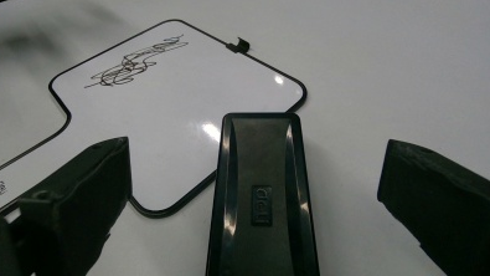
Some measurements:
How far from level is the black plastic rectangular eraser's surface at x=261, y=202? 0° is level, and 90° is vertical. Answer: 2 degrees
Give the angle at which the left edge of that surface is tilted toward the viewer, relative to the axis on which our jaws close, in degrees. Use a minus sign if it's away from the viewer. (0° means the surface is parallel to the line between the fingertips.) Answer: -6
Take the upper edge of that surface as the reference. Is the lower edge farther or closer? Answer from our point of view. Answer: closer
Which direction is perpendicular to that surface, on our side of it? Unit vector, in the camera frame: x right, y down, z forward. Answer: [-0.04, -0.61, -0.80]
